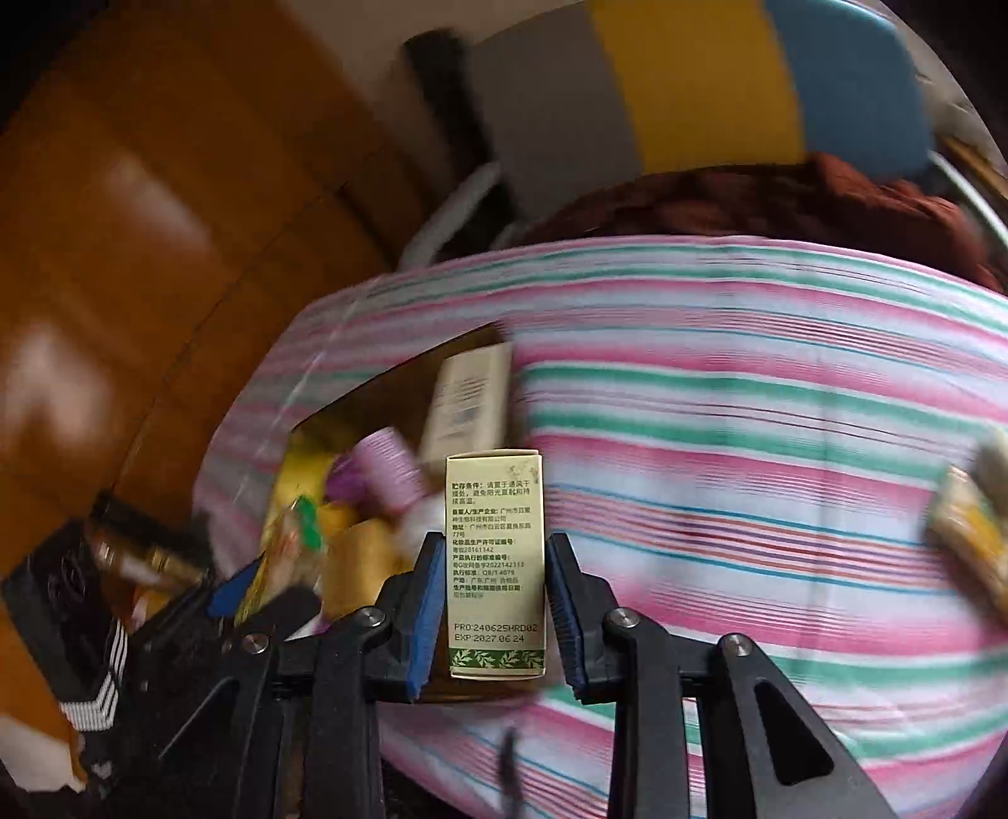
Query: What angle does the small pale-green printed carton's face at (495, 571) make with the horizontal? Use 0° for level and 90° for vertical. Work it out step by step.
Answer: Normal (right, down, forward): [-0.09, -0.35, -0.93]
Up: [-0.43, -0.56, -0.70]
Result: 27°
